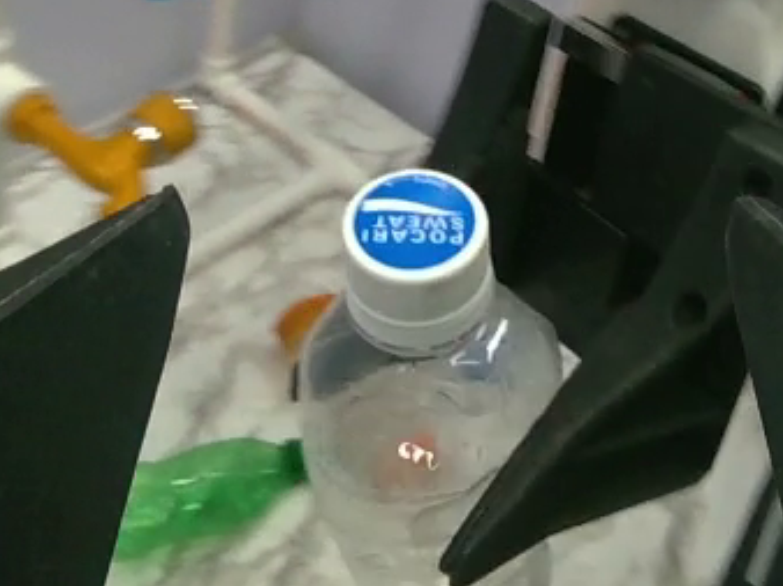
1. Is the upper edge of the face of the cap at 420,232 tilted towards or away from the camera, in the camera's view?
Away from the camera
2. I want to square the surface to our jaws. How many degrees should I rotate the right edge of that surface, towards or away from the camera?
Turn it towards the camera by 2°
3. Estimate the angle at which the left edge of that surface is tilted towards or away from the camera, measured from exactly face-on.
Away from the camera by 3°
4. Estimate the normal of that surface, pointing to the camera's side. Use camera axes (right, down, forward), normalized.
(-0.07, -0.51, -0.86)
